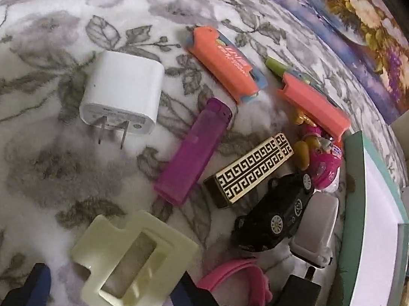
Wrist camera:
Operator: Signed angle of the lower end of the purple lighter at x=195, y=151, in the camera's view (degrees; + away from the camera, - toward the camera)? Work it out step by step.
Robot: Ends: lower x=166, y=200; upper x=222, y=102
Axis, upper to lower (right, down, forward): [-0.43, 0.73, -0.53]
Result: -33
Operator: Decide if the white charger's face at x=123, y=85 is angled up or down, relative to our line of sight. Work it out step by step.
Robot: Normal (right, down, forward): [0.42, -0.31, -0.86]
Result: Up
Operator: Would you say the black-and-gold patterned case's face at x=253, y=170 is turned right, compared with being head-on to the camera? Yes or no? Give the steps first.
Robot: Normal (right, down, forward): [0.44, -0.35, -0.83]
Result: Yes
